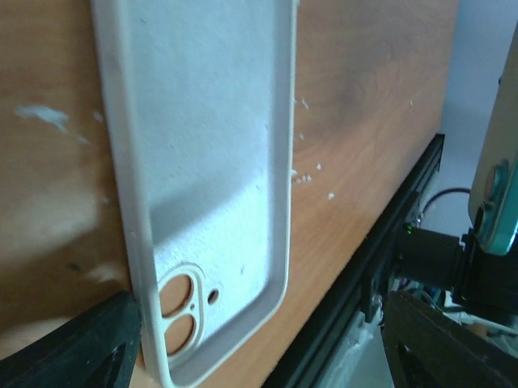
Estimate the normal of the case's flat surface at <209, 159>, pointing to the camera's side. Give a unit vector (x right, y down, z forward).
x=0.80, y=0.19, z=-0.56

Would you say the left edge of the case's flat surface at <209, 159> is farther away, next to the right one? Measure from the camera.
No

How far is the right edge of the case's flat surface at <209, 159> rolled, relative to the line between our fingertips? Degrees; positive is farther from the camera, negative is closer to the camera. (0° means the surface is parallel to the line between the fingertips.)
54

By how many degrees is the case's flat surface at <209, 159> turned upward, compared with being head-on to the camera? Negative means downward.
-10

